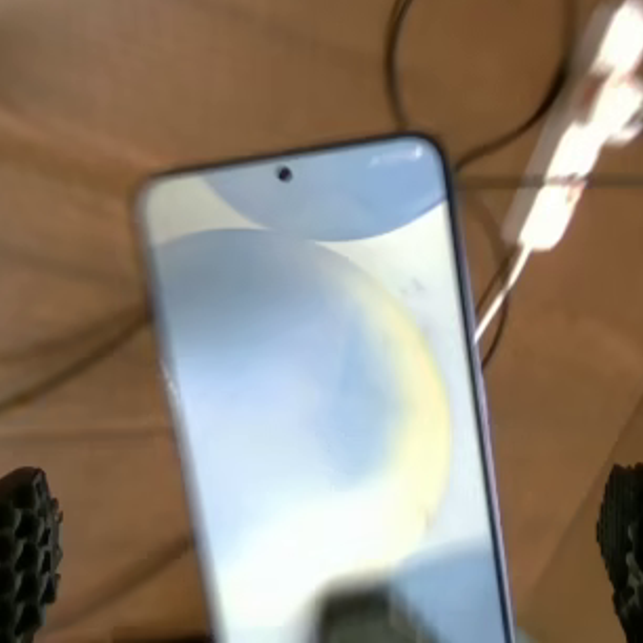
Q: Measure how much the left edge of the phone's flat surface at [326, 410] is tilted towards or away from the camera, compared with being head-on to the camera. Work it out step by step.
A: Normal (right, down, forward): x=-0.14, y=0.22, z=-0.97
Result: away by 8 deg
